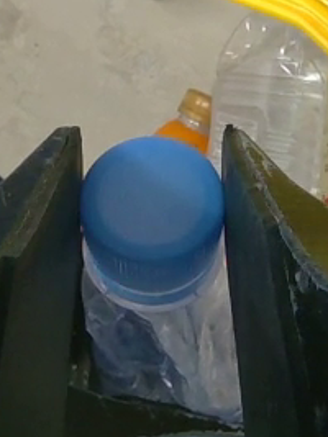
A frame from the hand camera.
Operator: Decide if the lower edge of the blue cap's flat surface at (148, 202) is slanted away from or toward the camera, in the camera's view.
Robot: Toward
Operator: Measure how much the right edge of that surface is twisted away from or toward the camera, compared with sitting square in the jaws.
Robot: 4° away
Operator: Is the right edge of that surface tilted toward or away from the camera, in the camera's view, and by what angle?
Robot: 3° away
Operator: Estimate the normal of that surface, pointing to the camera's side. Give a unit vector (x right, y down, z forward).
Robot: x=0.07, y=-0.32, z=-0.94
